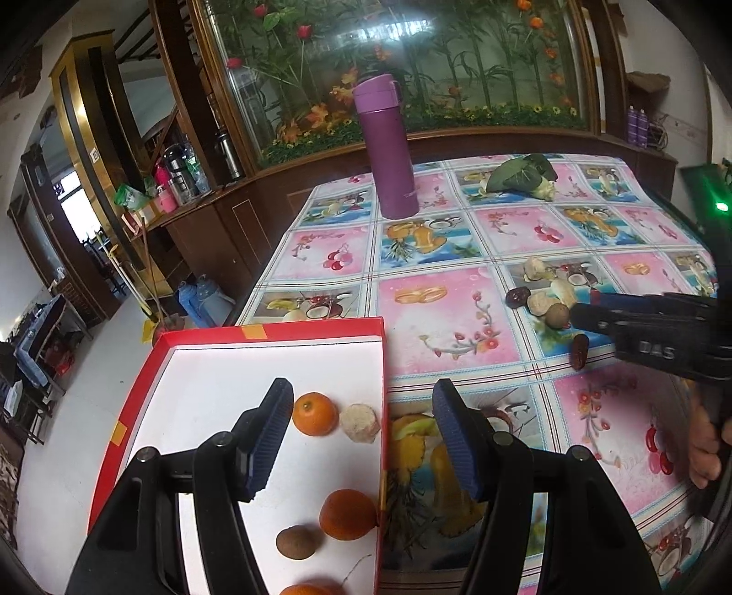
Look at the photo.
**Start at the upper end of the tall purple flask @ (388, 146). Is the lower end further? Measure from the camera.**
yes

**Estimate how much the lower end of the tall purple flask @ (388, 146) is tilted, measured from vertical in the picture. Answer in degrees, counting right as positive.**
11

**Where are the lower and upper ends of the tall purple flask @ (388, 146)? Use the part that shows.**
(401, 218) and (372, 76)

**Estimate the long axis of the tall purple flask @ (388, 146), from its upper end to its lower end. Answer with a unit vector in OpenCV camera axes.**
(0.21, 0.73, 0.66)

